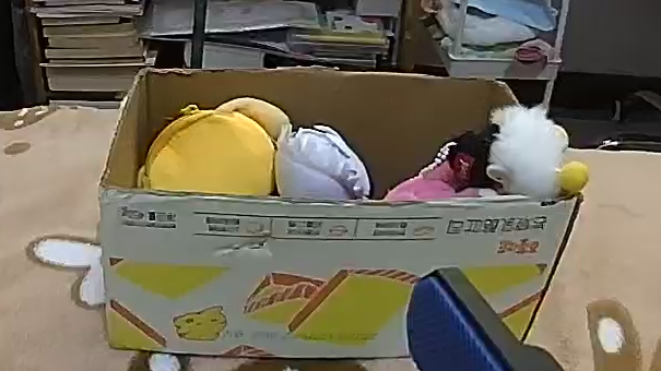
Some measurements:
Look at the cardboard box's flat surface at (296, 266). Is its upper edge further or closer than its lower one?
closer
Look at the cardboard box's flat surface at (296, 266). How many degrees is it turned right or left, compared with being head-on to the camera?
right by 5 degrees
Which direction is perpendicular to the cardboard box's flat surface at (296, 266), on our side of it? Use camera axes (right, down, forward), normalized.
[0.11, 0.58, -0.80]
